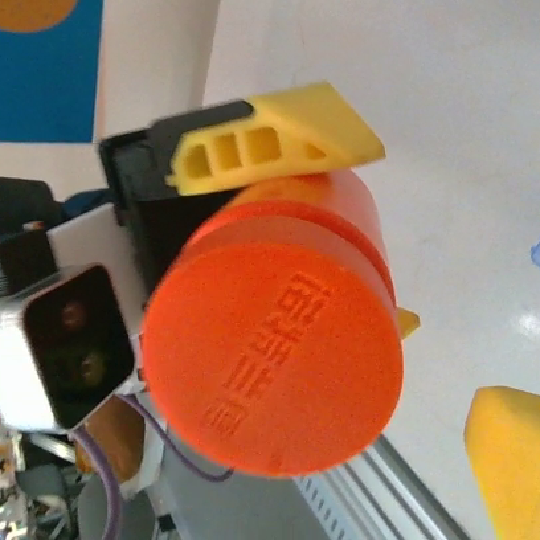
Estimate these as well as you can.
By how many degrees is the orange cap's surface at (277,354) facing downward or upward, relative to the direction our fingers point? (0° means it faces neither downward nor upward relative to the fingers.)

13° upward.

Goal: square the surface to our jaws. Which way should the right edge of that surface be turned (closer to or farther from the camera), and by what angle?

Turn it 14° farther from the camera.

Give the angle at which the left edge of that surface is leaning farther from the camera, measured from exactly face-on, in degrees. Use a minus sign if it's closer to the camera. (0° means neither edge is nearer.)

9

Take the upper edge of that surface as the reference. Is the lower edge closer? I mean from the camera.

No.

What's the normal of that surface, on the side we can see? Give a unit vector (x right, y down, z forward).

x=-0.14, y=0.31, z=-0.94

